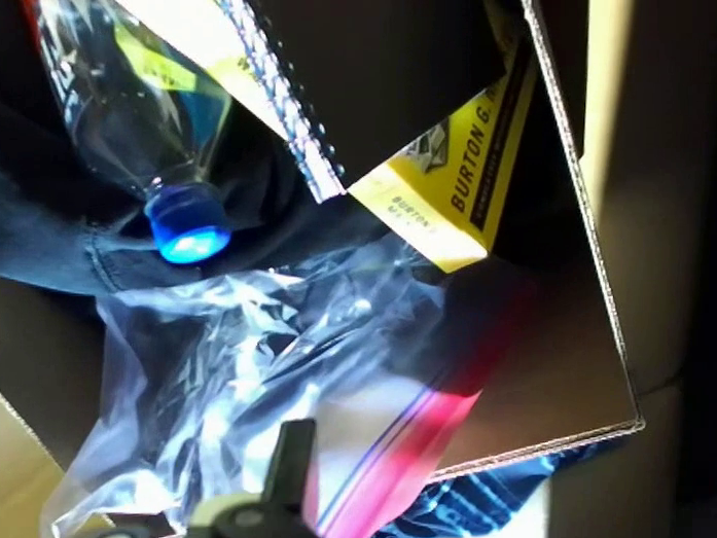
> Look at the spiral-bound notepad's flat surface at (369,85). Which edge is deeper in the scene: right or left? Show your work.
Normal (right, down, forward): [0.62, -0.11, -0.78]
Result: right
